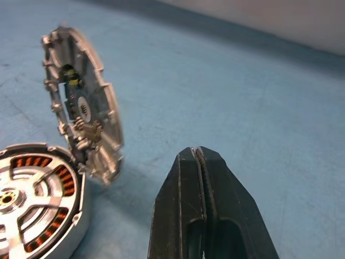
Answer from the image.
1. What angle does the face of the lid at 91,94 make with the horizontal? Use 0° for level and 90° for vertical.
80 degrees
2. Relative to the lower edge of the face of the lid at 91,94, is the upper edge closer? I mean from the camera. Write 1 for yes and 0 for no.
1
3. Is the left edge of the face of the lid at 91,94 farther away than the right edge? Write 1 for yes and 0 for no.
1
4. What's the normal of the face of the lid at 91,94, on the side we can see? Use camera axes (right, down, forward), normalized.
x=-0.68, y=0.33, z=-0.66
